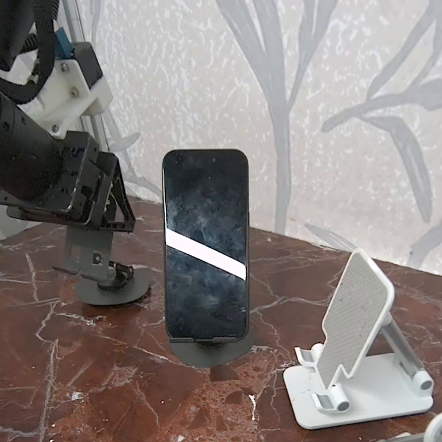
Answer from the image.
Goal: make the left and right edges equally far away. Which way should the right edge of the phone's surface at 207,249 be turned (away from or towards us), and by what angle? Turn it away from us by 6°.
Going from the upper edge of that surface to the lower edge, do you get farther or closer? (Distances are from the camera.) Closer.
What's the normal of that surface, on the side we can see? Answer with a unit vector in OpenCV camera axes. [-0.06, -0.22, -0.97]
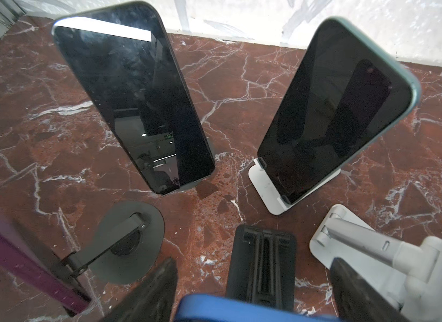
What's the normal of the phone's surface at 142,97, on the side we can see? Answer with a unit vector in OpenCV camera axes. [0.22, 0.45, -0.86]
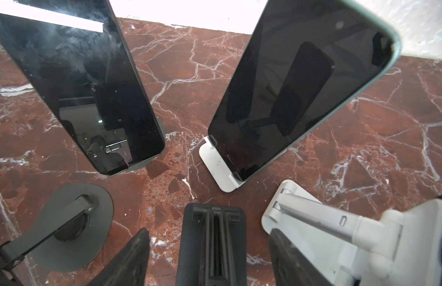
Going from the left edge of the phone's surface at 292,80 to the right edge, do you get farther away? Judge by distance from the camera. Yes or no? No.
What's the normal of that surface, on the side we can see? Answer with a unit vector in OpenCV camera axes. [-0.75, 0.33, -0.58]
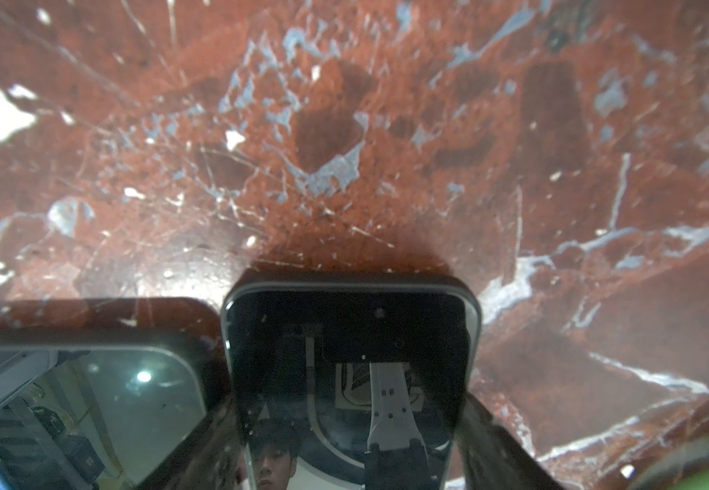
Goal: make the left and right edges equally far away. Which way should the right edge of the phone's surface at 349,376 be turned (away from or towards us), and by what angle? Turn it towards us by 2°.
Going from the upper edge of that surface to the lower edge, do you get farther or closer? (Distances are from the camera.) Farther.
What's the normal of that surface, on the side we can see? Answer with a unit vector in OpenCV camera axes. [0.05, 0.27, -0.96]
